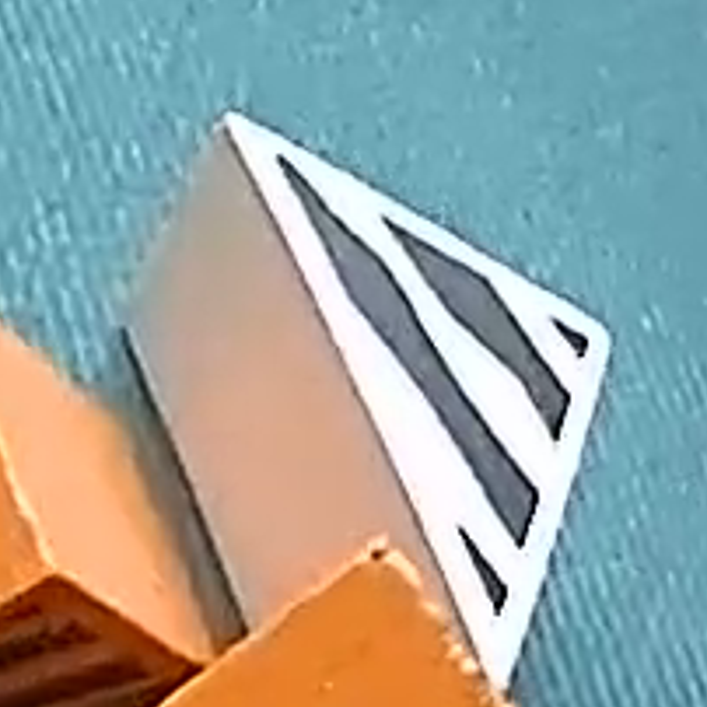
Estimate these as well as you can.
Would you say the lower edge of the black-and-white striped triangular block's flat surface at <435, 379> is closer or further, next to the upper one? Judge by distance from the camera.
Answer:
closer
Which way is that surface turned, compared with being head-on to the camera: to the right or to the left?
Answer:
right
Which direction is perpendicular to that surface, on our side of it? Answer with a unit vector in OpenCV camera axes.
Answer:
(0.41, -0.60, -0.69)
